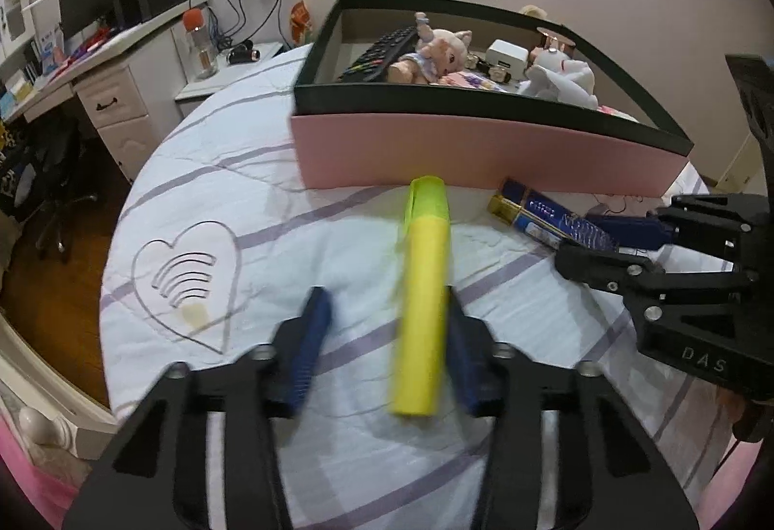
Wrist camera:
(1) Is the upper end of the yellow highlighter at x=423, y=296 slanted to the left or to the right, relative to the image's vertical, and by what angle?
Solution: To the right by 3 degrees
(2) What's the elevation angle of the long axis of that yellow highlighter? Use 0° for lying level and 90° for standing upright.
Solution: 4 degrees
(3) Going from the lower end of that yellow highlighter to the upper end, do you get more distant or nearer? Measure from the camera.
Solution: More distant
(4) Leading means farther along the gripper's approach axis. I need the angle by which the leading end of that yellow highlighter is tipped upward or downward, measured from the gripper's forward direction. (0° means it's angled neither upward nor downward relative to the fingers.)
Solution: Upward by 41 degrees
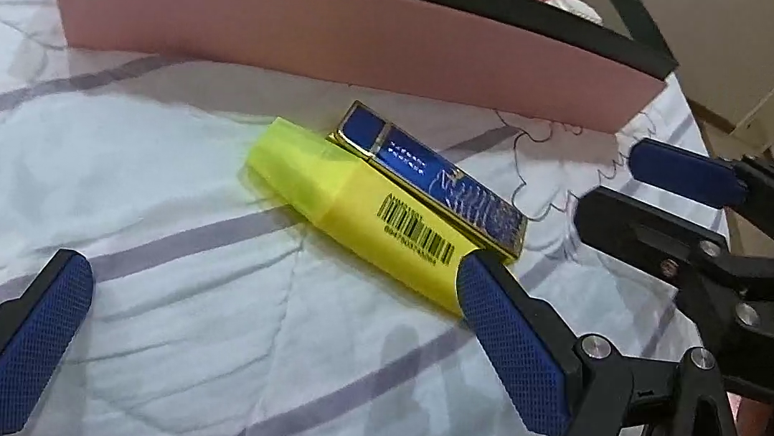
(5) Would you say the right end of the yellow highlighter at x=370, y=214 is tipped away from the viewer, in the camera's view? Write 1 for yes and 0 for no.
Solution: 1
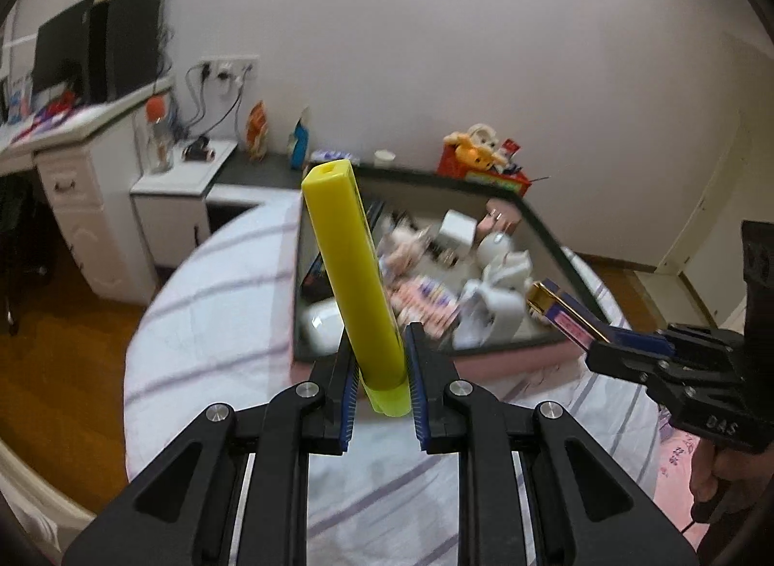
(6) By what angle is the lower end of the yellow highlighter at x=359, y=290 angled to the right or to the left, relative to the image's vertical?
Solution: To the right by 15 degrees
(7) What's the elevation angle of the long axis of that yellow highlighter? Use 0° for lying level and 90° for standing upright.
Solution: 56 degrees
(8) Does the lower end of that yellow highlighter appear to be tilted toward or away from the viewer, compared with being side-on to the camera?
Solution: Away from the viewer
